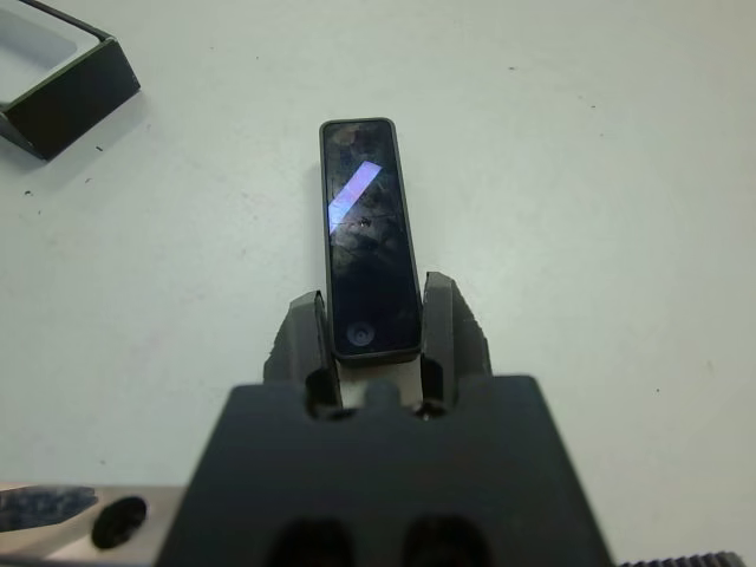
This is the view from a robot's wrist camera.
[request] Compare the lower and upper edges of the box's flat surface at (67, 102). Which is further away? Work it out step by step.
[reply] Normal (right, down, forward): (0.87, 0.46, -0.20)
Result: Lower.
